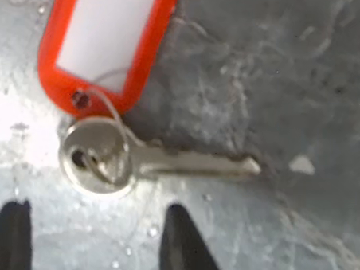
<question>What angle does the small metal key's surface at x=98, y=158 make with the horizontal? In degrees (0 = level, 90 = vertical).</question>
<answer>4 degrees.</answer>
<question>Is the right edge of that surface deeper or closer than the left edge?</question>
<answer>Closer.</answer>
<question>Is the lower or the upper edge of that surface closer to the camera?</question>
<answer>Upper.</answer>
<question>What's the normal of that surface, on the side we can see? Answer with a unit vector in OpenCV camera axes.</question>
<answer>x=-0.10, y=0.53, z=-0.84</answer>
